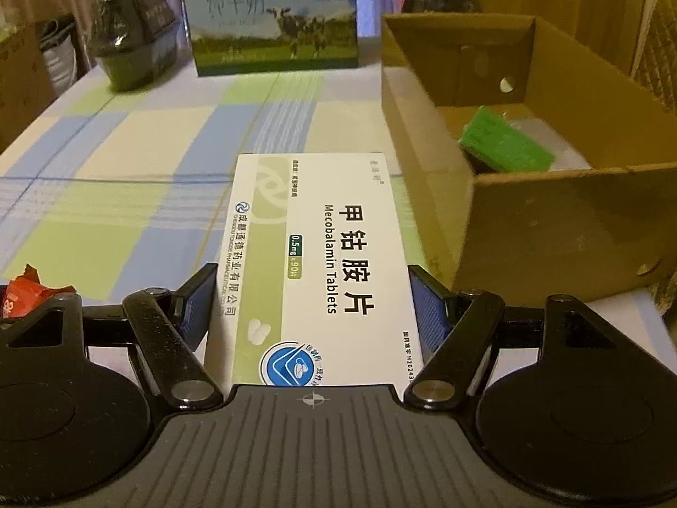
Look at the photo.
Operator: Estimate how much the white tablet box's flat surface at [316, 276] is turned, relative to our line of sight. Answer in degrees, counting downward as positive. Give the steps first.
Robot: Normal (right, down, forward): x=0.03, y=-0.61, z=-0.80
Result: -34
